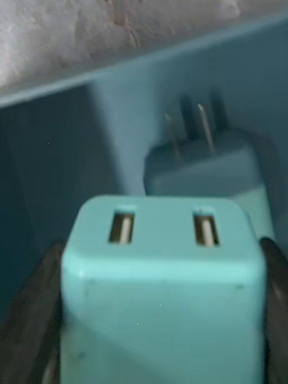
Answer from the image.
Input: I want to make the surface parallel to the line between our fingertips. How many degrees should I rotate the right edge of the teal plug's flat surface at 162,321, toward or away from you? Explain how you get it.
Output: Normal (right, down, forward): [-0.03, 0.45, -0.89]
Line between the fingertips: [1.00, 0.02, -0.04]
Result: Turn it 1 deg toward me
